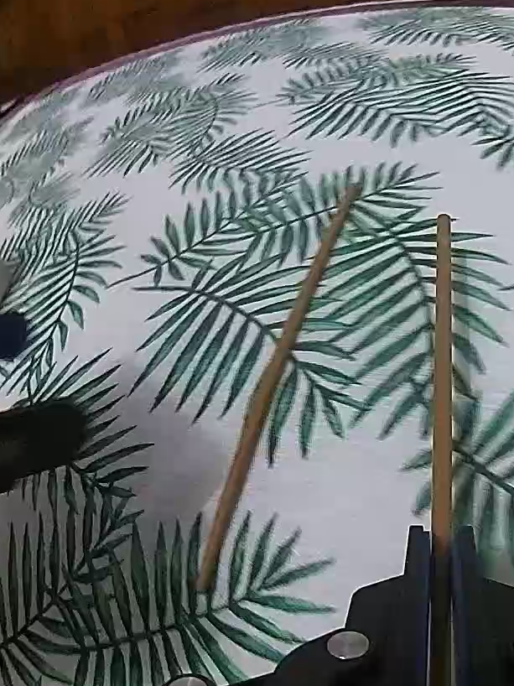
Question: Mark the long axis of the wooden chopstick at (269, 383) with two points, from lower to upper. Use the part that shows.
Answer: (202, 591) and (356, 183)

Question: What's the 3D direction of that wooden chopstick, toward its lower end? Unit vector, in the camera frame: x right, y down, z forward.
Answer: (-0.33, 0.77, -0.54)

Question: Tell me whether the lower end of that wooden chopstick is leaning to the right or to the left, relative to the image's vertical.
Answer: Left.

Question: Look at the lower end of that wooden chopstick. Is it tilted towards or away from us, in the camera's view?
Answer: Towards.

